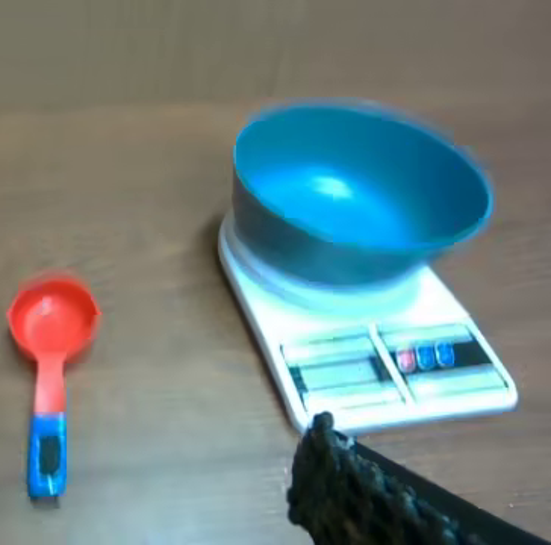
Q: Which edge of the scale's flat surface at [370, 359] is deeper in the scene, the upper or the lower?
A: Upper
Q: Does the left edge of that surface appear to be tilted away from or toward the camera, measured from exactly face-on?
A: Toward
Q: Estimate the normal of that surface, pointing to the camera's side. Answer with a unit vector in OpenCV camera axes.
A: [0.31, -0.58, -0.75]
